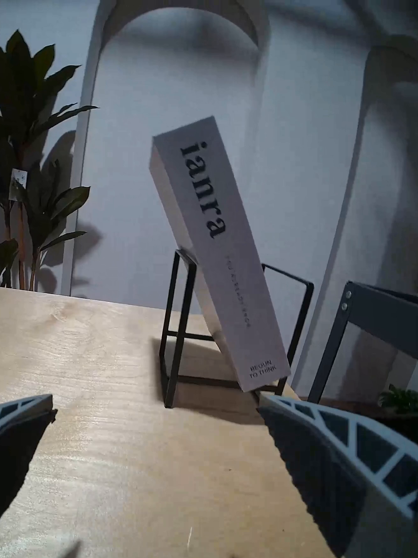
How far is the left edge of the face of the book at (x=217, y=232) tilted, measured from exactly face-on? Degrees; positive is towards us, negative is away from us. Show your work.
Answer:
Normal (right, down, forward): (0.18, 0.19, -0.96)
Result: 12
